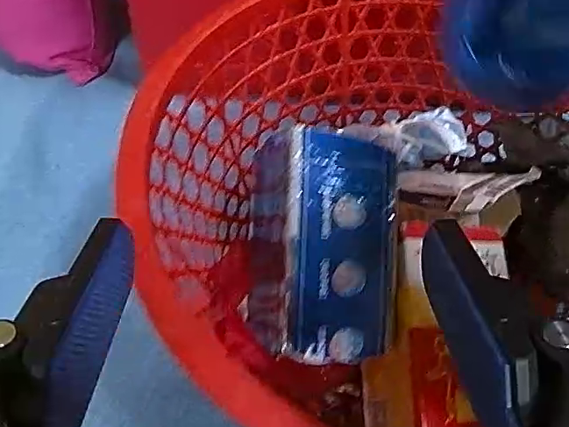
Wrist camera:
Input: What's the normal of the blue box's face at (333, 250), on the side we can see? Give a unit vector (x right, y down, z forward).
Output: x=0.12, y=-0.12, z=-0.99
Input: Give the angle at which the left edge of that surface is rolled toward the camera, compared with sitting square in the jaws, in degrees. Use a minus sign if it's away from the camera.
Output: 5
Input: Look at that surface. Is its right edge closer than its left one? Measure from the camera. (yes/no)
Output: No
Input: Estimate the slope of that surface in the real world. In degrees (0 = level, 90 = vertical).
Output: 32 deg
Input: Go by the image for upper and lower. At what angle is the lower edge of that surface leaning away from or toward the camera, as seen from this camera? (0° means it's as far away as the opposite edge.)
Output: 3 deg toward
